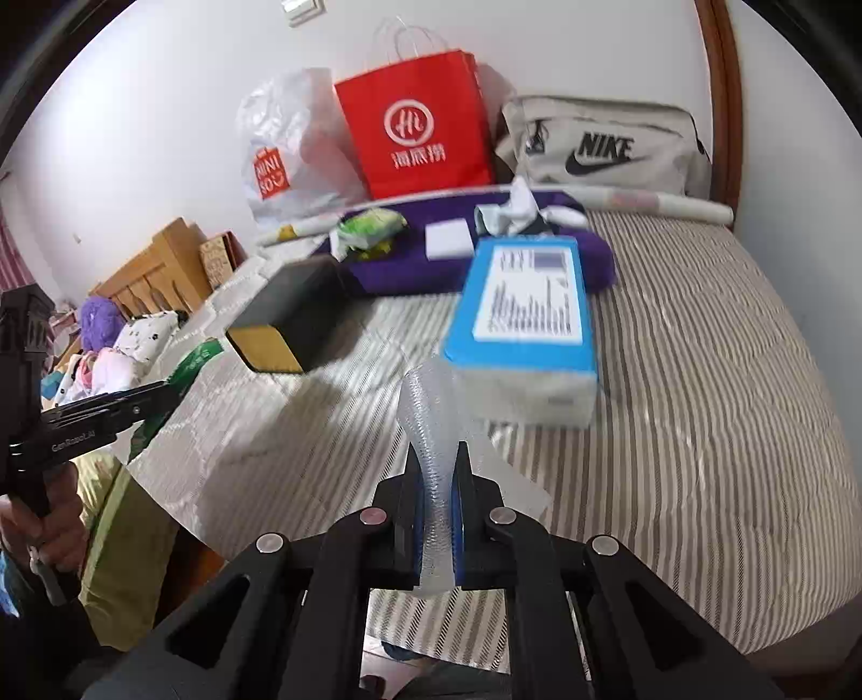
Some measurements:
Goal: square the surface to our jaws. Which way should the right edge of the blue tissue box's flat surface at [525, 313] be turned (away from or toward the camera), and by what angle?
Turn it away from the camera by 12°.
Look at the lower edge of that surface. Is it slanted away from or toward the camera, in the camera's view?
Toward.
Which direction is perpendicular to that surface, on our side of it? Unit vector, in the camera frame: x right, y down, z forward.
x=-0.22, y=-0.70, z=-0.68
